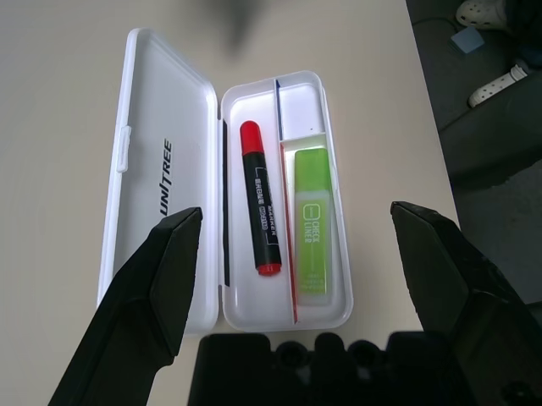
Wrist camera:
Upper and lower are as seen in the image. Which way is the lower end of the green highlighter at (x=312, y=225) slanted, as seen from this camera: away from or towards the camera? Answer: Towards the camera
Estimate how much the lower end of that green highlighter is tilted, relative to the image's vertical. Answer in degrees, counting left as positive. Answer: 0
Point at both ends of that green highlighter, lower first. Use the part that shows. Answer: (x=312, y=305) and (x=313, y=148)
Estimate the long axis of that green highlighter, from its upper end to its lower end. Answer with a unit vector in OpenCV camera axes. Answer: [-0.04, 0.94, -0.33]
